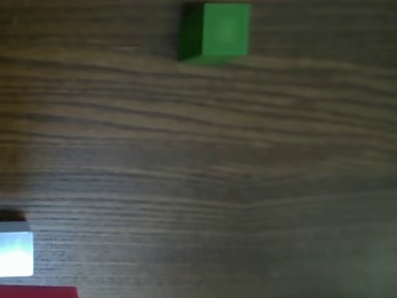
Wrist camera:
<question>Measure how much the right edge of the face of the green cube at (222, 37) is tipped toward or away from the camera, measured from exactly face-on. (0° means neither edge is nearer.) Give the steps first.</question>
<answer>Normal (right, down, forward): x=0.52, y=0.03, z=-0.85
Result: Away by 34 deg</answer>
